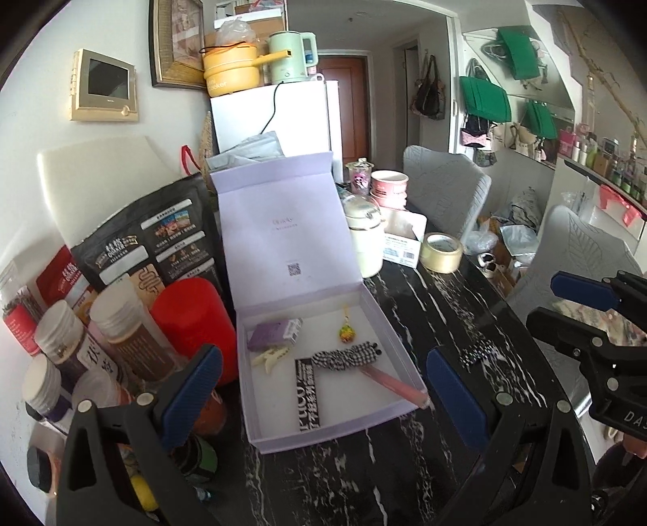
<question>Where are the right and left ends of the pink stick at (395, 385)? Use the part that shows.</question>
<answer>(430, 404) and (360, 365)</answer>
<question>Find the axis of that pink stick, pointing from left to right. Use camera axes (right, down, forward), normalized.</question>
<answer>[0.38, -0.05, -0.93]</answer>
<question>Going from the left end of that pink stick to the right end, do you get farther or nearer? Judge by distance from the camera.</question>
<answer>Nearer.</answer>
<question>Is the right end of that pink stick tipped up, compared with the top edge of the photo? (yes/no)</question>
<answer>No.</answer>
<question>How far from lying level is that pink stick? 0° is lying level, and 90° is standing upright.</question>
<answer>34°.</answer>
